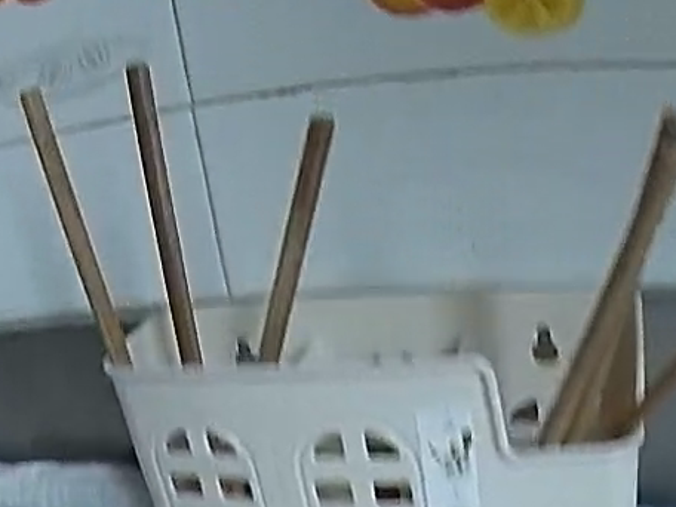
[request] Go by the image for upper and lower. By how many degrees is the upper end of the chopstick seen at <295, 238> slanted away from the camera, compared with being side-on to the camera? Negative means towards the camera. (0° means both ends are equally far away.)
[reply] -31
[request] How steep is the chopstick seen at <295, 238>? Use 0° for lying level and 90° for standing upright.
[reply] 63 deg
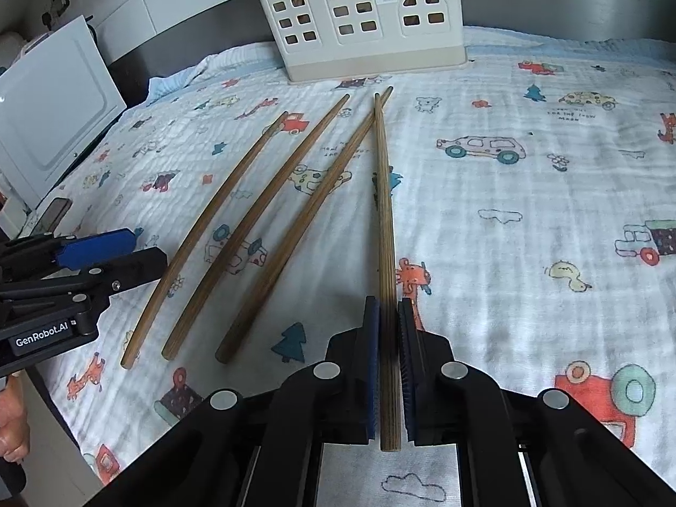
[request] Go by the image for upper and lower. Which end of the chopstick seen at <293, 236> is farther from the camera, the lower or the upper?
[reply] the upper end
